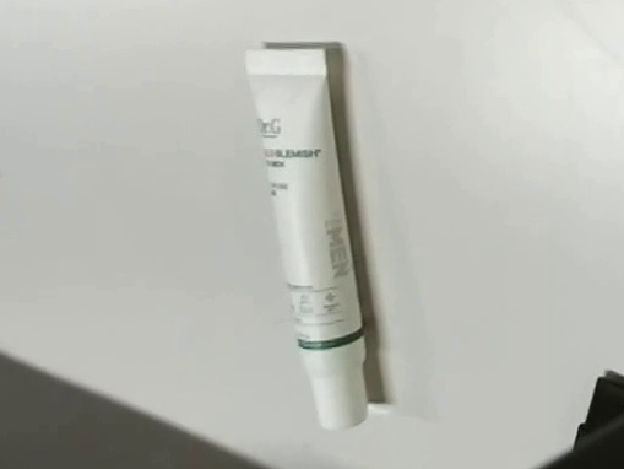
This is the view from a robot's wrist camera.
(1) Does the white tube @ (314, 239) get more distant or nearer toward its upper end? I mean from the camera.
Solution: Nearer.
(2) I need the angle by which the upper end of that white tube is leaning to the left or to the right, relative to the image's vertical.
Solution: 9 degrees left.
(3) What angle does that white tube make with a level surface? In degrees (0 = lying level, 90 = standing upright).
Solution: 3 degrees.
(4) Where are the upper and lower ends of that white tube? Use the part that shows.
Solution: (283, 47) and (344, 428)
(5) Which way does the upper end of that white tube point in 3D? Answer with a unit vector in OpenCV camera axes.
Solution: [-0.14, -0.96, -0.24]
